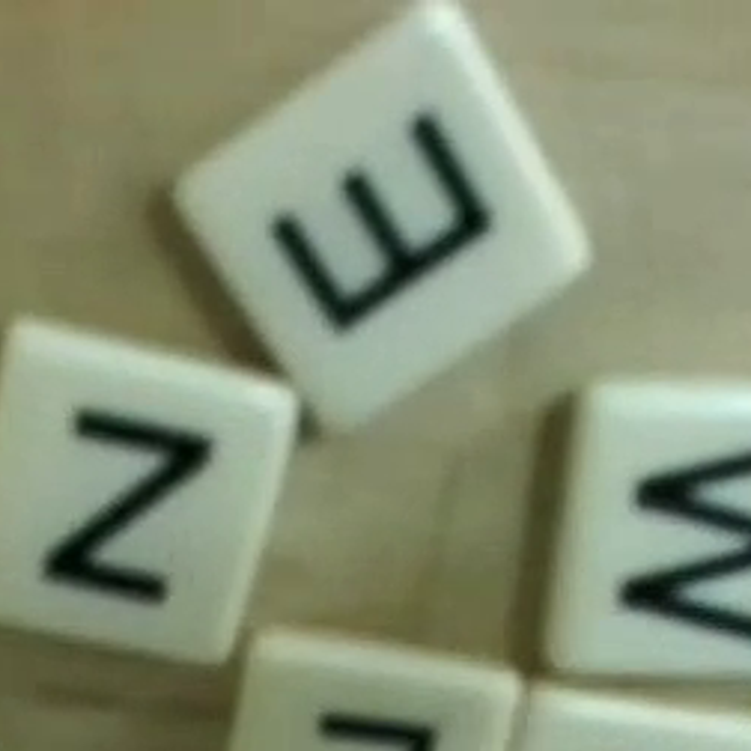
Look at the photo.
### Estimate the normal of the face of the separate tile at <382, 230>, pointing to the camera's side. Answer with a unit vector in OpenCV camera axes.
[0.14, 0.26, -0.96]

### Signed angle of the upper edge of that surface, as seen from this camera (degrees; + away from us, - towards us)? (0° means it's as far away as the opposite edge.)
-12

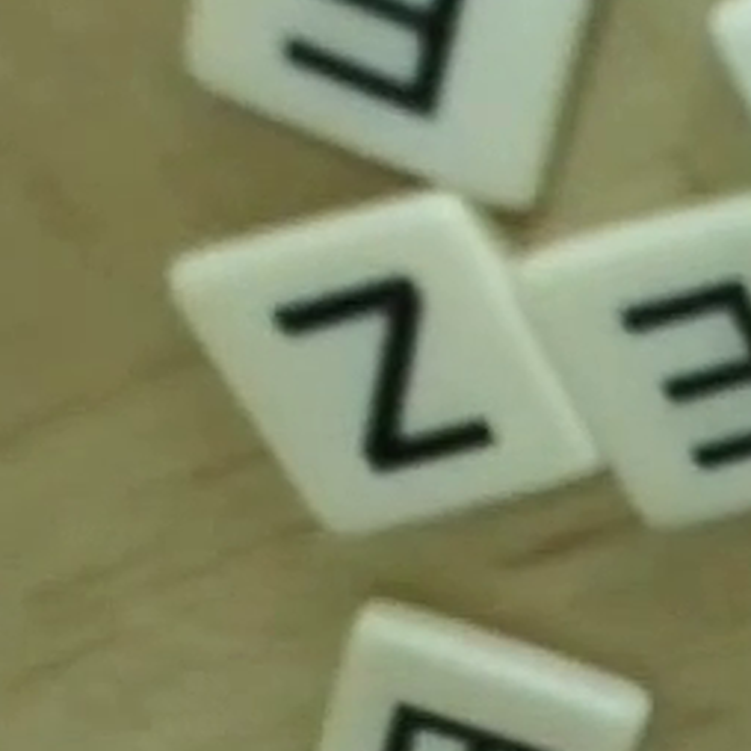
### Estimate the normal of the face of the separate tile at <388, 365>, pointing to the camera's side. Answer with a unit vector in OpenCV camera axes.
[-0.32, 0.40, -0.86]

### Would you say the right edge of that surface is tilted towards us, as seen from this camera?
yes

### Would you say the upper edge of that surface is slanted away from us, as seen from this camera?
no

